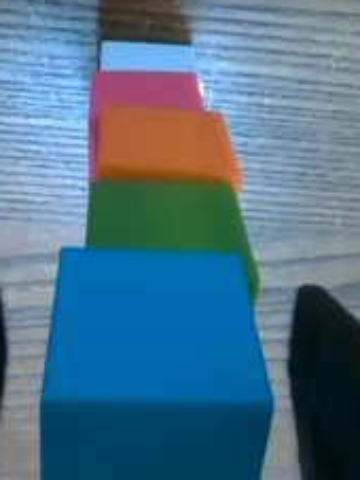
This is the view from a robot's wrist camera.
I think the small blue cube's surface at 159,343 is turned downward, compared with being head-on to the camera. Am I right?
no
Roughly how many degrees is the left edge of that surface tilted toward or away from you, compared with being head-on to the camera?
5° toward
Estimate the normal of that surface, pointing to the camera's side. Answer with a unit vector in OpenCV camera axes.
(0.08, -0.74, -0.67)
